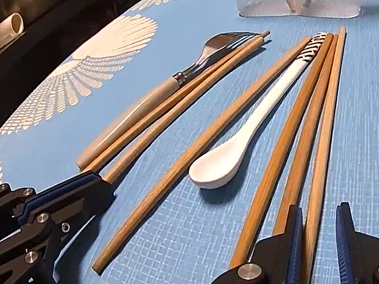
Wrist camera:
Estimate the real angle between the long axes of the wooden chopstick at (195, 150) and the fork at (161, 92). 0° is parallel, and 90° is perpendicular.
5 deg

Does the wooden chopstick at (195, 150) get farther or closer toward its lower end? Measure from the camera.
closer

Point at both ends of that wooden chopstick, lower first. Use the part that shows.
(95, 271) and (310, 38)

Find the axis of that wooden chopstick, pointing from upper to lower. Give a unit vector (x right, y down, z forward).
[-0.65, 0.65, -0.39]

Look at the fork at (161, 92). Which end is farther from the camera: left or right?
right

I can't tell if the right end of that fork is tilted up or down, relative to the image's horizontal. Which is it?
up

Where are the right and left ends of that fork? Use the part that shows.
(253, 26) and (78, 167)

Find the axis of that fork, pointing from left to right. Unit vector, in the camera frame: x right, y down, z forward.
[0.69, -0.65, 0.32]

